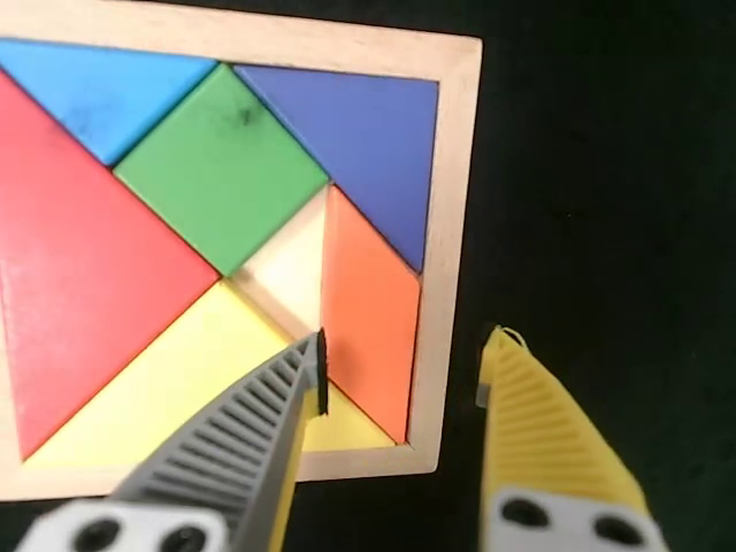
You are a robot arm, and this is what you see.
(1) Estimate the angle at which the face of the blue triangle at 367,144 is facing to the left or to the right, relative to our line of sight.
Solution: To the right by 11°
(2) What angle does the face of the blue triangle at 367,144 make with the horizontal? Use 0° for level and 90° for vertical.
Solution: 1°
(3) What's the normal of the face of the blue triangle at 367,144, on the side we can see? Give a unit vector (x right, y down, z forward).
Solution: x=0.20, y=0.26, z=-0.94
